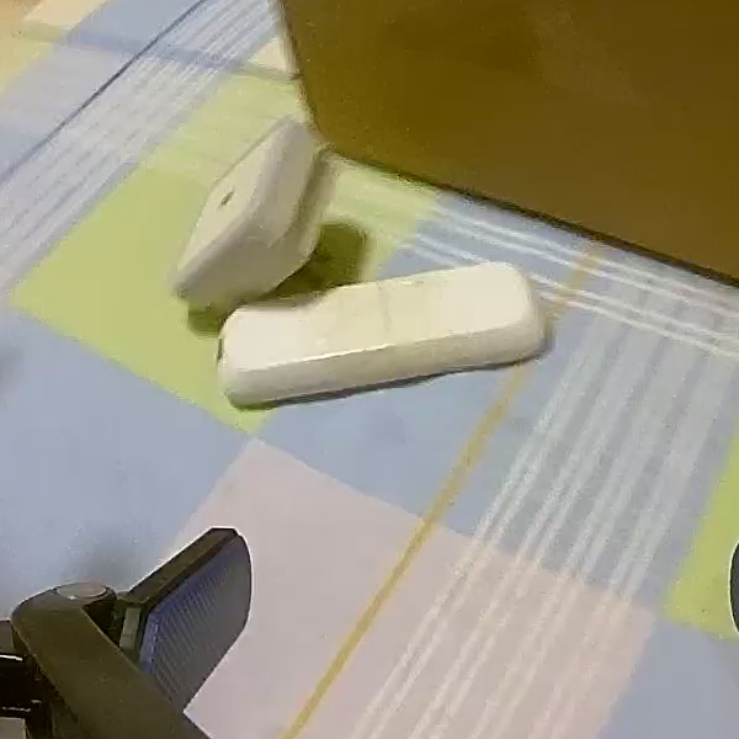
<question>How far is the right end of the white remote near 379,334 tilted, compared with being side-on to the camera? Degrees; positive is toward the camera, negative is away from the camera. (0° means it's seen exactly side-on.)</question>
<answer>3</answer>
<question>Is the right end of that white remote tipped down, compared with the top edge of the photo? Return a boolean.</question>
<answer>False</answer>
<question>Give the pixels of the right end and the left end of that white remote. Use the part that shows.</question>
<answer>541,299 and 218,369</answer>
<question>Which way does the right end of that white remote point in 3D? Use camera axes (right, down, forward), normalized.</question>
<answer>(0.98, -0.21, -0.06)</answer>
